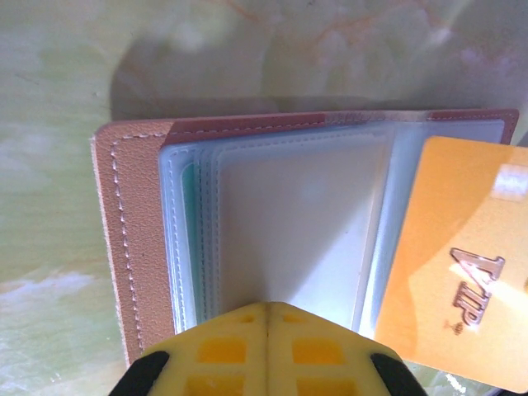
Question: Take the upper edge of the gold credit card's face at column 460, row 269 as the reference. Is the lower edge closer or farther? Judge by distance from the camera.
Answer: Farther.

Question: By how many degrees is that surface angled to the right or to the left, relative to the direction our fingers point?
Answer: Left by 21 degrees.

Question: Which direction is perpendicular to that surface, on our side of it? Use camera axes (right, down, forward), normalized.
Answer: [-0.36, 0.23, -0.90]

